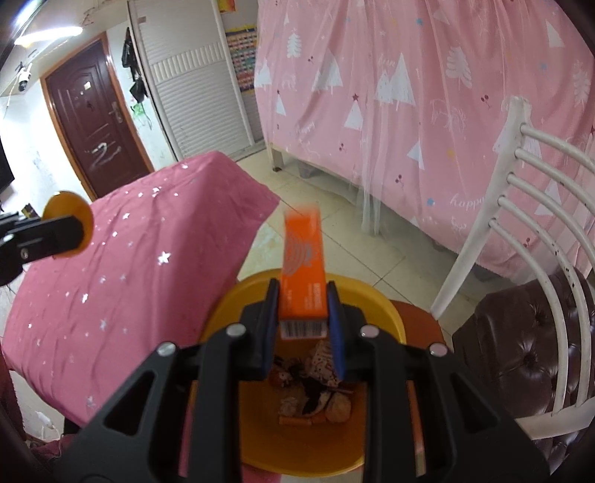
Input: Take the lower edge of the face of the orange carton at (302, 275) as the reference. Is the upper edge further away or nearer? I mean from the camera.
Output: Further away
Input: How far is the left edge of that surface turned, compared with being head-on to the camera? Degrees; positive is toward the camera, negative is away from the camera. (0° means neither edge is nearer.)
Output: -4
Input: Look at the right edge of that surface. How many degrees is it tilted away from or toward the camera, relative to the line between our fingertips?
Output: Toward by 4°
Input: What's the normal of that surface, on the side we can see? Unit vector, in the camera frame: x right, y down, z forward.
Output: x=-0.07, y=-0.60, z=-0.79
